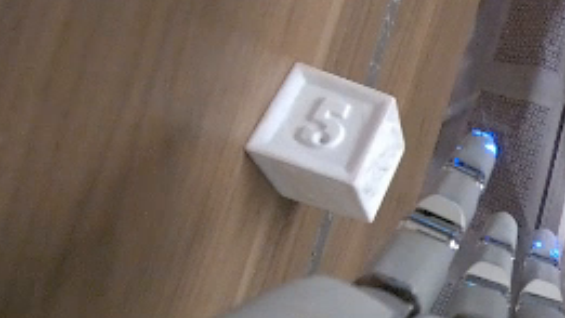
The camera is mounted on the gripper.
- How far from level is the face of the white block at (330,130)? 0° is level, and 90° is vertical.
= 88 degrees
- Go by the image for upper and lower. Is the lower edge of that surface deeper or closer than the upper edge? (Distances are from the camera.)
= closer
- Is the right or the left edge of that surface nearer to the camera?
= right
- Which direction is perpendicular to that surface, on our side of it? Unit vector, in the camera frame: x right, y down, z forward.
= (-0.31, -0.47, -0.83)
